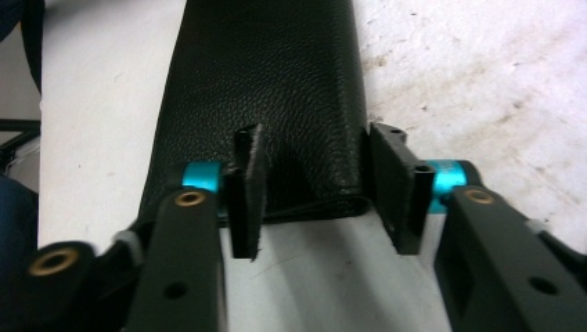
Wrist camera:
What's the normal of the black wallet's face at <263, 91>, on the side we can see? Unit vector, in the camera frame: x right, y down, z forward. [-0.31, -0.42, -0.86]
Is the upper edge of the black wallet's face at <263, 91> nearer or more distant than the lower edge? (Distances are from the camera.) more distant
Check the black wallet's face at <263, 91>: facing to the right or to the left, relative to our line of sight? left
